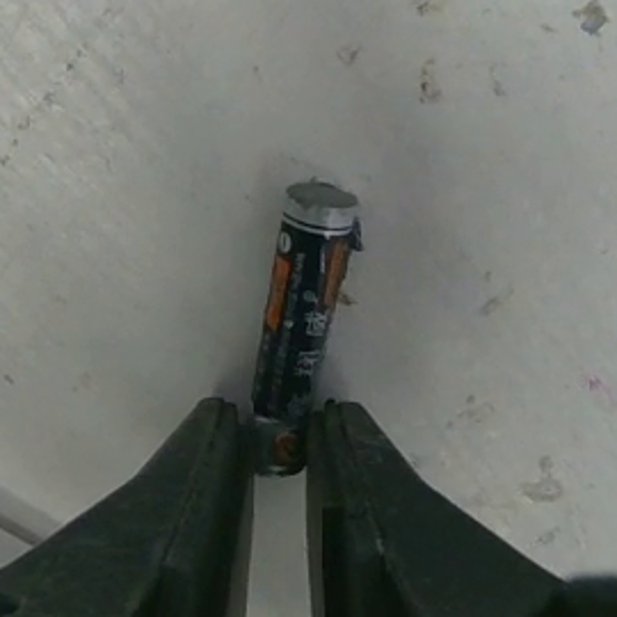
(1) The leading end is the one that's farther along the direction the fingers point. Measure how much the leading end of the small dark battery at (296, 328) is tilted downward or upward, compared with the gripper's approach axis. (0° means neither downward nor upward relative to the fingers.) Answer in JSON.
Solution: {"direction": "up", "degrees": 65}
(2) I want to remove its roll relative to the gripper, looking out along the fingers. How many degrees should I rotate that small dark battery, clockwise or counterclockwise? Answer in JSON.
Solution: {"turn": "CCW", "degrees": 12}
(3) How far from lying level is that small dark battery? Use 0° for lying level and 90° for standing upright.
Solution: 2 degrees
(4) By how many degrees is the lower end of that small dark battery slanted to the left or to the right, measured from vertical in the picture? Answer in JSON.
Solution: {"direction": "left", "degrees": 12}
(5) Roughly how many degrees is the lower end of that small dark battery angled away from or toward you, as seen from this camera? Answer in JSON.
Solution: {"direction": "away", "degrees": 27}
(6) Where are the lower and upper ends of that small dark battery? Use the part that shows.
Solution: (264, 473) and (327, 183)
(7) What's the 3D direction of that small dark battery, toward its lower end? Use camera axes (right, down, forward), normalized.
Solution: x=-0.20, y=0.88, z=0.42
